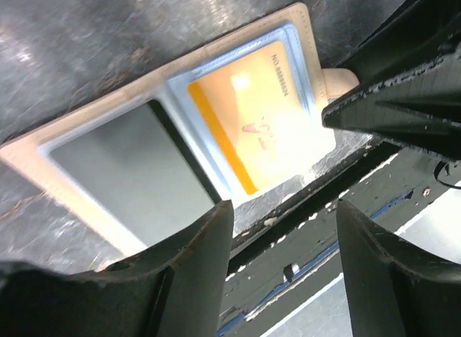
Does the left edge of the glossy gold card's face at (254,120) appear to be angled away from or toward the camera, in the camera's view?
toward the camera
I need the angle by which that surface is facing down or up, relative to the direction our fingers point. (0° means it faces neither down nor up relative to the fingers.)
15° up
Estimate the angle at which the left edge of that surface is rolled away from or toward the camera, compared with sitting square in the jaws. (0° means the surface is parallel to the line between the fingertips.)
23° toward the camera
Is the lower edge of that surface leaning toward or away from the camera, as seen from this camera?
away from the camera
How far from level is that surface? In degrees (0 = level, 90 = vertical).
4°
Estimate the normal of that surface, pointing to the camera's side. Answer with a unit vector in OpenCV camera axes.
(0.25, 0.52, -0.82)
